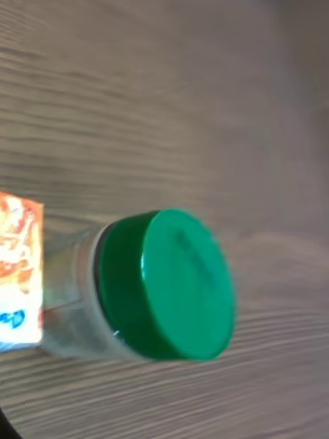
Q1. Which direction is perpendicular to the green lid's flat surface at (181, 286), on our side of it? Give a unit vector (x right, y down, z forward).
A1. (0.78, -0.24, -0.58)

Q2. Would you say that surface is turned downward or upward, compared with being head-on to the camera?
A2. Up.

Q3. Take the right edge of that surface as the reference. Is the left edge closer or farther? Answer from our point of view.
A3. Closer.

